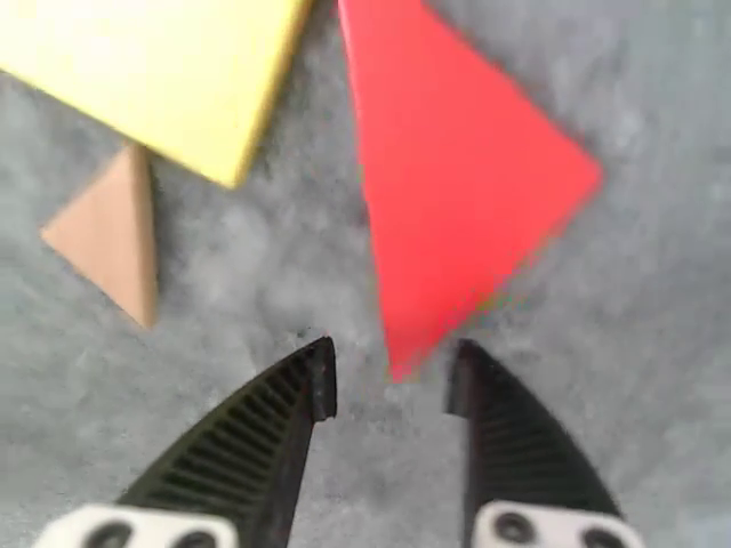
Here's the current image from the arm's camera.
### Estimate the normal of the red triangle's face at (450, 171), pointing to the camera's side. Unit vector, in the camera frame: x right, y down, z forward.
[-0.15, 0.44, -0.88]

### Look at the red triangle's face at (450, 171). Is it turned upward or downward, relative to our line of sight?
Down

